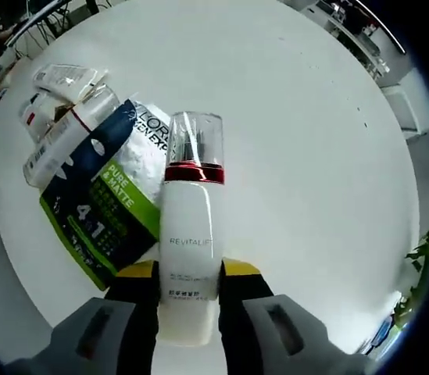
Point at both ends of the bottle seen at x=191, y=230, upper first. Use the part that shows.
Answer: x=196, y=112 and x=185, y=346
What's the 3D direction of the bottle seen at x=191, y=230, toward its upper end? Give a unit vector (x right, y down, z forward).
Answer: [0.02, -0.99, 0.17]
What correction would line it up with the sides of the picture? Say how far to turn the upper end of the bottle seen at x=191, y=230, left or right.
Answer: Turn it left by 3 degrees.
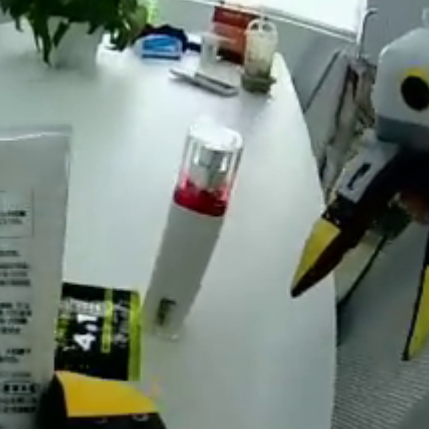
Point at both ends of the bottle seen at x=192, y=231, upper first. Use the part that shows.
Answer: x=221, y=124 and x=153, y=335
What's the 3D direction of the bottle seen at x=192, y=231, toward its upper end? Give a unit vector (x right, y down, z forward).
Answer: [0.29, -0.86, -0.42]
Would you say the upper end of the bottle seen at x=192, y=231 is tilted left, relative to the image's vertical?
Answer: No.
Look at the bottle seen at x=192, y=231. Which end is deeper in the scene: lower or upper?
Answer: Lower.
